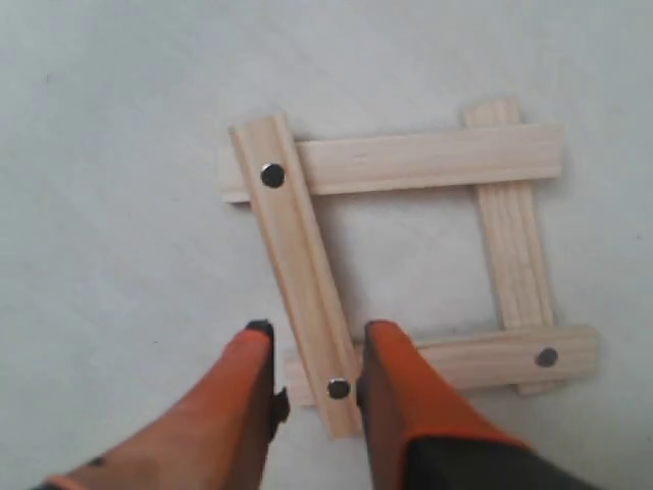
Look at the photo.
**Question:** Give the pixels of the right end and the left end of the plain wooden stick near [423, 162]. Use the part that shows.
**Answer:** [562, 150] and [299, 172]

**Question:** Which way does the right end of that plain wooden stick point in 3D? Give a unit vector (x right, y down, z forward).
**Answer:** x=0.99, y=-0.10, z=0.09

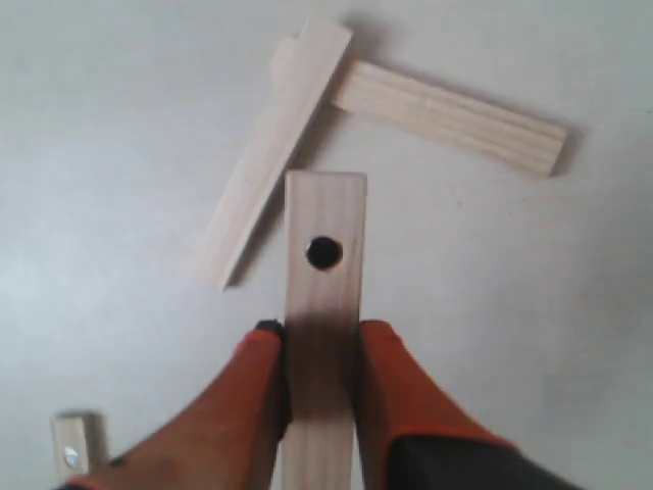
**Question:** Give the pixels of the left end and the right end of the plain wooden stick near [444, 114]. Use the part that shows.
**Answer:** [336, 79] and [560, 152]

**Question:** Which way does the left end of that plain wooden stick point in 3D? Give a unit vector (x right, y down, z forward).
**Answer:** x=-0.91, y=-0.37, z=0.18

